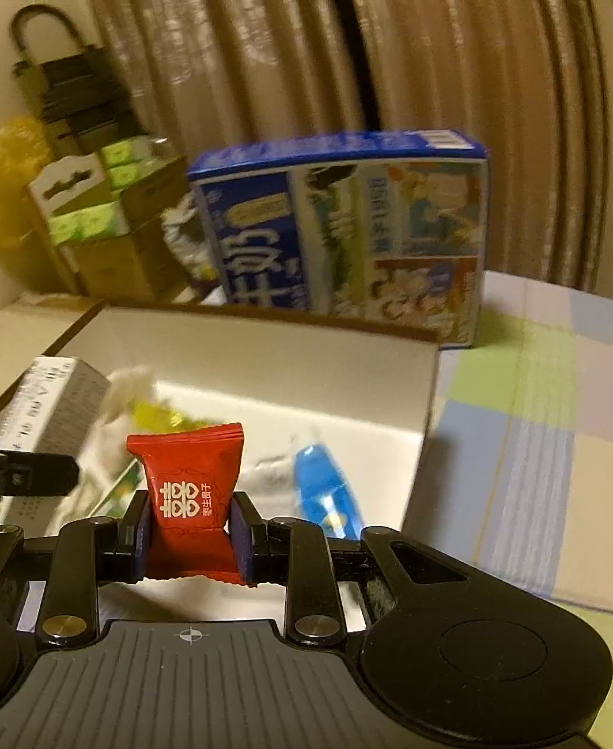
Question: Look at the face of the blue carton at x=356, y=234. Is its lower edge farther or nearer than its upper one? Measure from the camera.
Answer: farther

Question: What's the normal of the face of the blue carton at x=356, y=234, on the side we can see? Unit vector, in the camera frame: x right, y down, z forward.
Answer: [-0.03, 0.67, -0.74]

